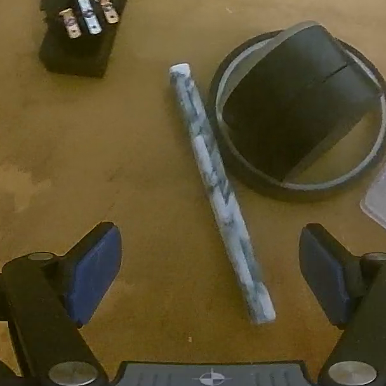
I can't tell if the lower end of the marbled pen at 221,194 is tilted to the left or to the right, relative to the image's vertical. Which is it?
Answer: right
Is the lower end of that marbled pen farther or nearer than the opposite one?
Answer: nearer
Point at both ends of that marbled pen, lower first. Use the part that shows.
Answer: 266,324 and 176,64
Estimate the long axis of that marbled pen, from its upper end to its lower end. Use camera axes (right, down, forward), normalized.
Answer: x=0.30, y=0.92, z=-0.23
